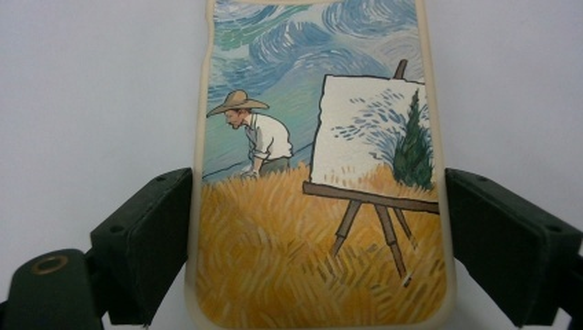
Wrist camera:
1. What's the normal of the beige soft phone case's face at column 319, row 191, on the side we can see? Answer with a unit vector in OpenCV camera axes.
(-0.04, -0.17, -0.99)
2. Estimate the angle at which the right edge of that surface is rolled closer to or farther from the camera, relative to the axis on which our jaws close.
3 degrees closer to the camera
